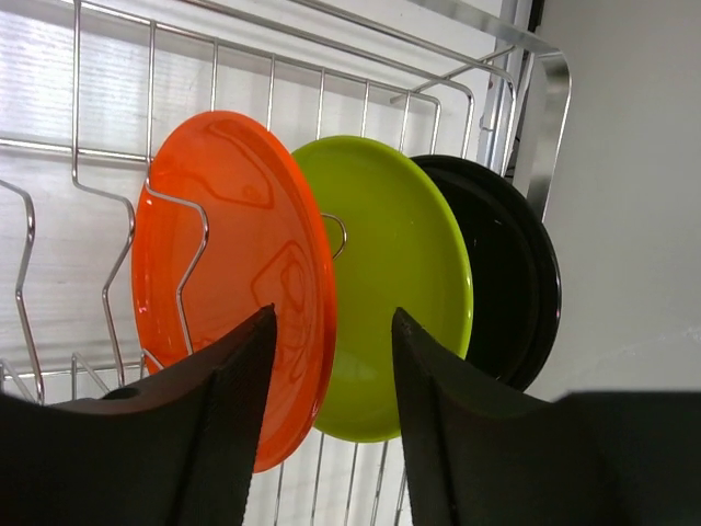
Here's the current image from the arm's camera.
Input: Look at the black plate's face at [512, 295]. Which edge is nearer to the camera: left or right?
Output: right
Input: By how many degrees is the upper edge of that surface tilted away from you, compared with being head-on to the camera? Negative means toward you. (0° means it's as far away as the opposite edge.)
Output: -6
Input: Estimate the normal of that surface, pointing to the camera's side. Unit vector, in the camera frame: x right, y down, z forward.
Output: [-0.69, 0.03, -0.72]
